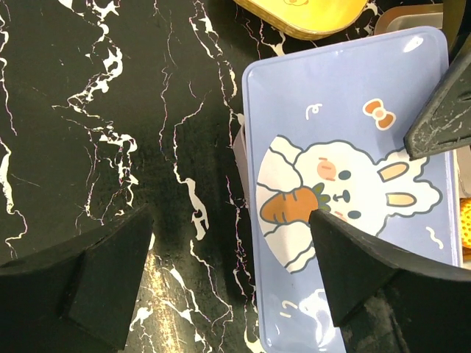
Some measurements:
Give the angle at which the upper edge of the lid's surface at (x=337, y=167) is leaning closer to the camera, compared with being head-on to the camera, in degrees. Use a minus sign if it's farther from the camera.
-2
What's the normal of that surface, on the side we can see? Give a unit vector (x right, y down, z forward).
(-0.34, 0.00, -0.94)
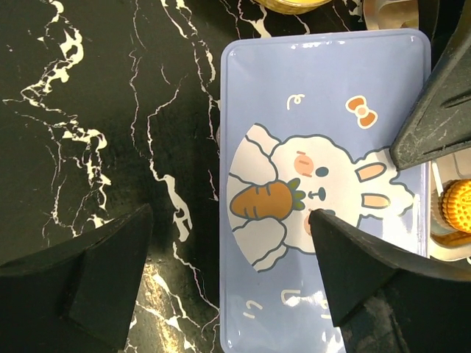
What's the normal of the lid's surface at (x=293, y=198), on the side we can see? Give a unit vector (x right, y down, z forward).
(-0.16, -0.03, -0.99)
